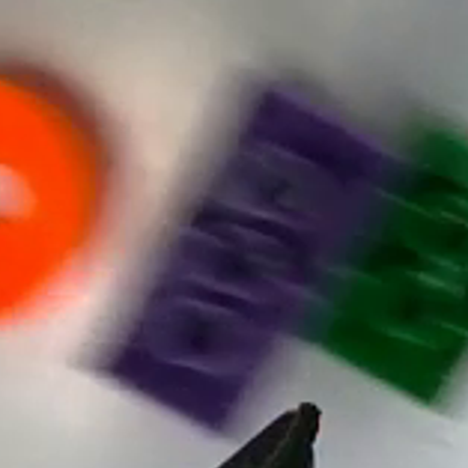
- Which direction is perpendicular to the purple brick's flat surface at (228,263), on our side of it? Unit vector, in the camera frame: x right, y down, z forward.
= (-0.12, 0.11, -0.99)
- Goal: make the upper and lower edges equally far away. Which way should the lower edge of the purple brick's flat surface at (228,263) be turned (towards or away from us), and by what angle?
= Turn it towards us by 8°
